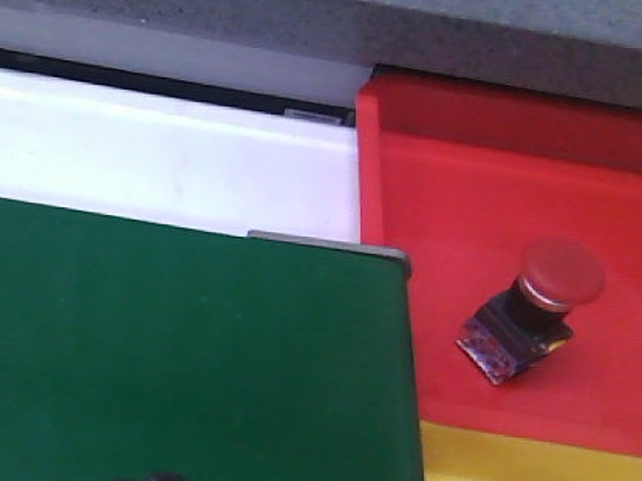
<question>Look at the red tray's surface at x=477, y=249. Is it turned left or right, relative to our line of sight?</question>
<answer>Right</answer>
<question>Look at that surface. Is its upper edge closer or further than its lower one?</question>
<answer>Further</answer>
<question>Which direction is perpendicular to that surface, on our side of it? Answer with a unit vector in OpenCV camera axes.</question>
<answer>(0.27, -0.65, -0.71)</answer>
